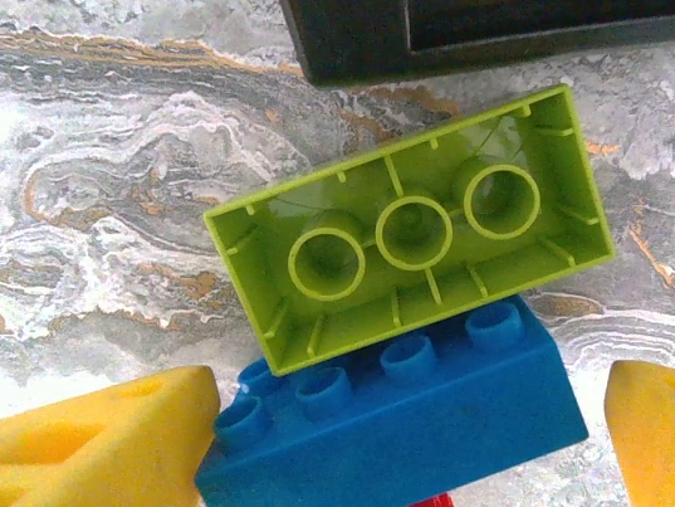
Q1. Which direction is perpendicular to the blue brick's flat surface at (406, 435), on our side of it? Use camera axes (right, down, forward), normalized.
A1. [-0.08, 0.25, -0.97]

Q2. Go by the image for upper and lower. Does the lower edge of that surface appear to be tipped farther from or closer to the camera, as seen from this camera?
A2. farther from the camera

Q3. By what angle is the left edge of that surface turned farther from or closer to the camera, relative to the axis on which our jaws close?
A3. closer to the camera by 4°

